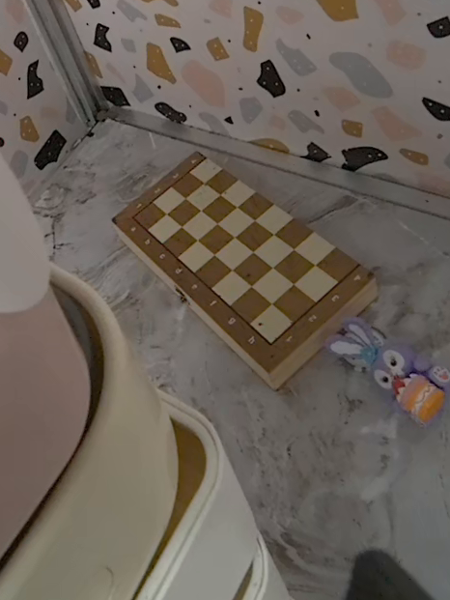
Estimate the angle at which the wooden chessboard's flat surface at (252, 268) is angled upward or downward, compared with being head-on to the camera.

Upward by 37°

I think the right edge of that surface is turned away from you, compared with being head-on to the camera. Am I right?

No

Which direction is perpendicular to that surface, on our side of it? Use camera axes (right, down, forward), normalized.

[-0.21, -0.56, -0.80]

